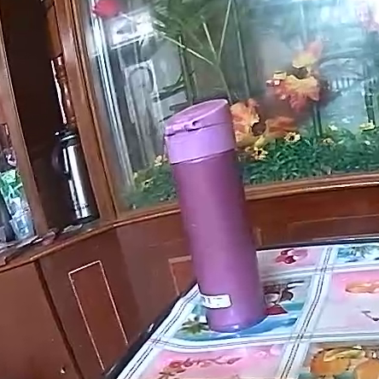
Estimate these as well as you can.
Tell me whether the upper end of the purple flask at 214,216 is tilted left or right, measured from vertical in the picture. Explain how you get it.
Ends: upper 191,104; lower 241,329
Result: left
